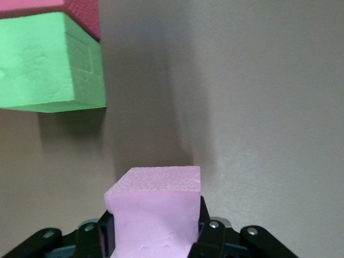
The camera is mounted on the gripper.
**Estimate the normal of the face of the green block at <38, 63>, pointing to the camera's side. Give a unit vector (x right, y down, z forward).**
x=-0.09, y=0.03, z=-1.00

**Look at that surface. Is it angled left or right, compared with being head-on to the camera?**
Left.

